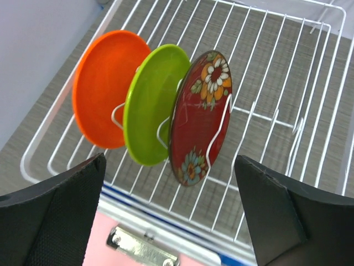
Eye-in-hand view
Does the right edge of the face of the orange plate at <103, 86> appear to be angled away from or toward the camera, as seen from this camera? Away.
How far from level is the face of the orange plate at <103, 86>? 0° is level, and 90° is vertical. 70°.
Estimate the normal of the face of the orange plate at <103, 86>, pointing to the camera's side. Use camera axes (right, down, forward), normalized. [0.84, 0.22, -0.50]
